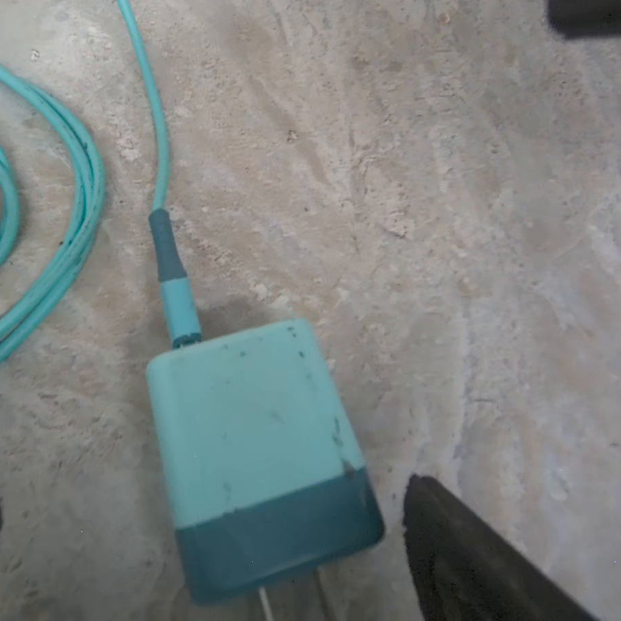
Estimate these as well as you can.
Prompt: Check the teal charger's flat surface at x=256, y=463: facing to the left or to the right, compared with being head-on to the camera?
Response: right

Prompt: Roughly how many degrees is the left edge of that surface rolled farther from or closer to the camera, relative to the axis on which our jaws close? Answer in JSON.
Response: {"direction": "closer", "degrees": 2}

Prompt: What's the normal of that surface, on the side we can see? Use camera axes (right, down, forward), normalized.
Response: (0.25, -0.28, -0.93)

